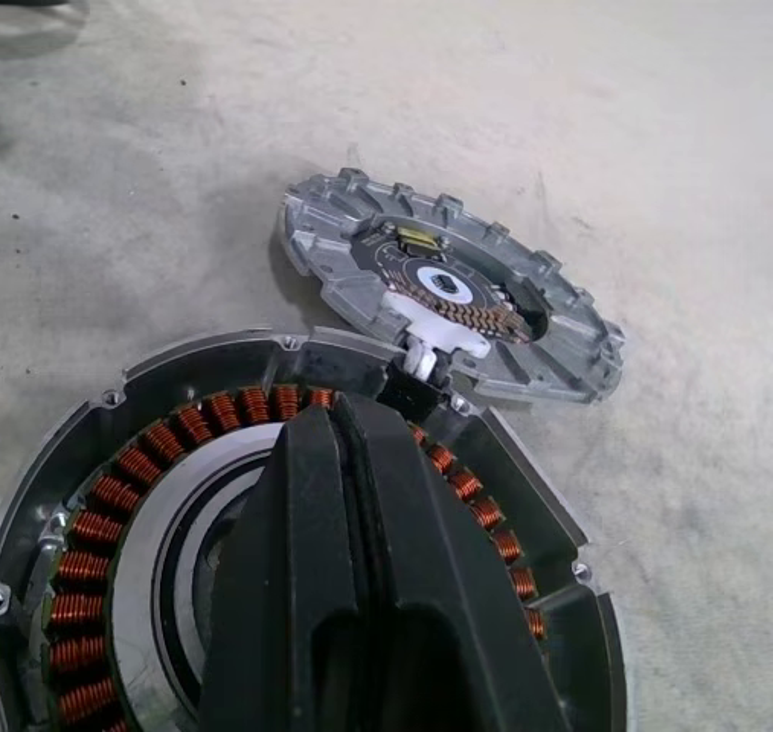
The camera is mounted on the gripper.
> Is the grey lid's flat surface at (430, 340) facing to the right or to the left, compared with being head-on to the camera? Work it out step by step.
Normal (right, down, forward): x=0.42, y=-0.72, z=-0.56
Result: right
